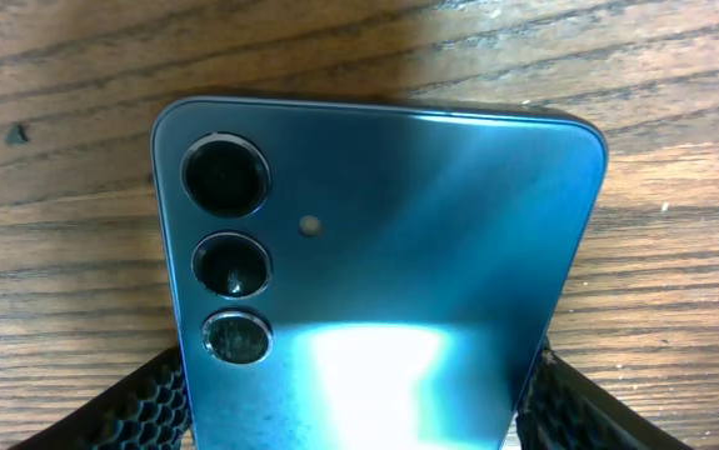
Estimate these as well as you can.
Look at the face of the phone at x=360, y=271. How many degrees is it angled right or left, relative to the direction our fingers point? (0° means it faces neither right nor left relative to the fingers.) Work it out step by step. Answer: Normal (right, down, forward): (0.05, 0.41, -0.91)
Fingers: (-0.04, -0.44, 0.90)
Result: right by 1 degree
